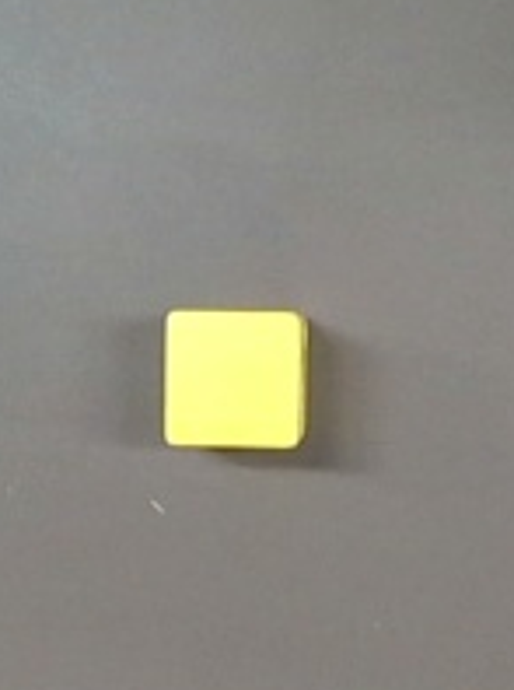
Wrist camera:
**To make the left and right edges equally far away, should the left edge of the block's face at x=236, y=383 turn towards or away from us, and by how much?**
Turn it 9° towards us

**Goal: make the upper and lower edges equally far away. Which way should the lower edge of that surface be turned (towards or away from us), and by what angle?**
Turn it 3° towards us

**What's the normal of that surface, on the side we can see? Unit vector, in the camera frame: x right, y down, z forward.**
x=-0.15, y=0.03, z=-0.99

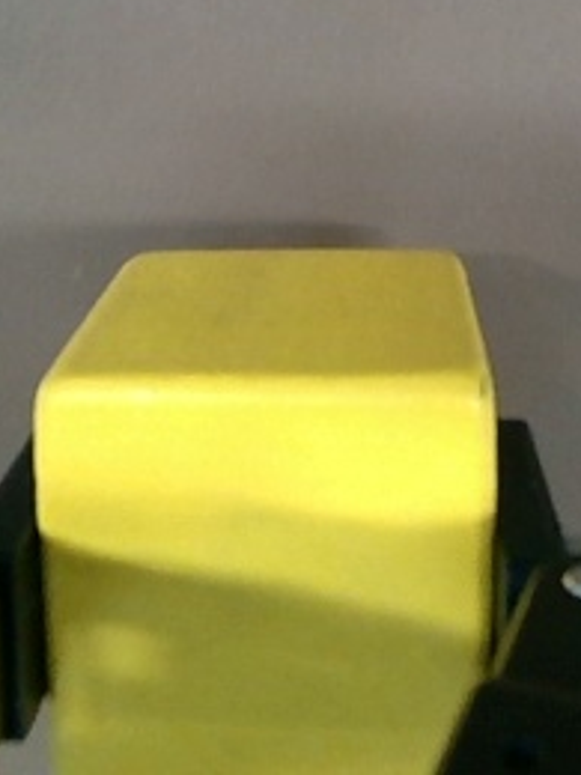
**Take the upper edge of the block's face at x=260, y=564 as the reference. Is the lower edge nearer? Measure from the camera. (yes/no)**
No

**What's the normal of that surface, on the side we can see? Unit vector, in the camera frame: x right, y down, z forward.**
x=-0.08, y=0.34, z=-0.94

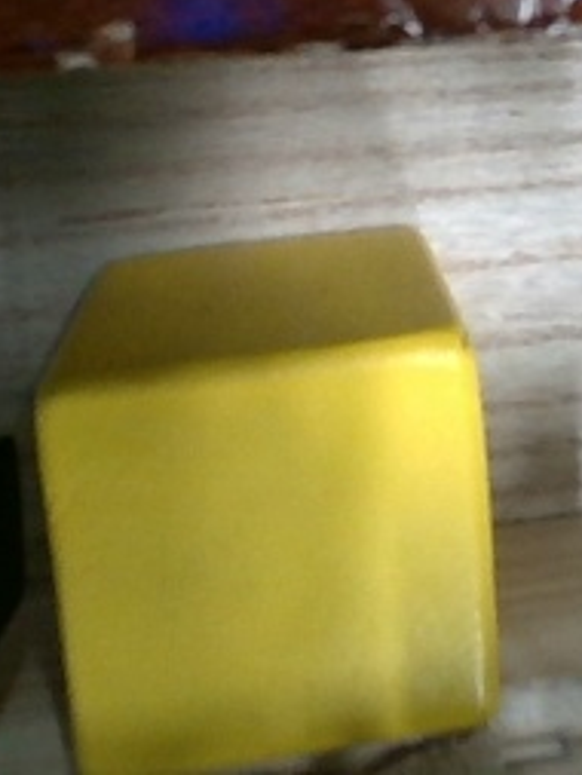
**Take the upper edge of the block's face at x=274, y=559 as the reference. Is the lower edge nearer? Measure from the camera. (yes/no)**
No

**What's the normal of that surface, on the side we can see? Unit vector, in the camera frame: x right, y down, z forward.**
x=0.02, y=0.35, z=-0.94

